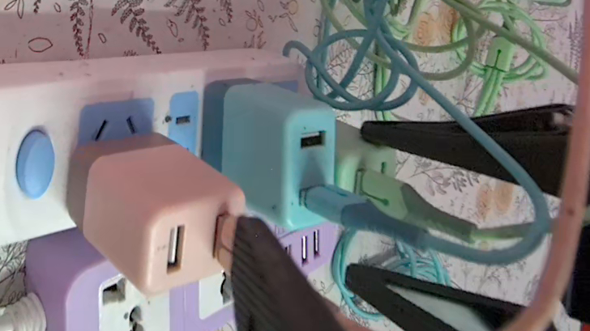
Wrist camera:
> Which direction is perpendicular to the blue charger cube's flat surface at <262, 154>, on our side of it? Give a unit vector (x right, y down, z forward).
[-0.65, 0.19, -0.73]
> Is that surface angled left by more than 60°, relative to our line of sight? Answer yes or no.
no
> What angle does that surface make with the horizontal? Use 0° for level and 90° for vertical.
87°
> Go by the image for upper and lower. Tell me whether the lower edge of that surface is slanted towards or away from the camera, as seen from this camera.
away
